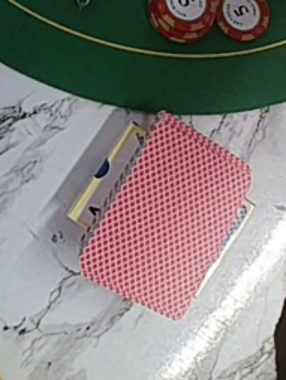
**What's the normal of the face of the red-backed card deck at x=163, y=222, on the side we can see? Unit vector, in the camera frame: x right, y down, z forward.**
x=0.18, y=0.01, z=-0.98

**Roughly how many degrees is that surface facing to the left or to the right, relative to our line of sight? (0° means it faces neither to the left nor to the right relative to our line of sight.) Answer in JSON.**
{"direction": "right", "degrees": 13}

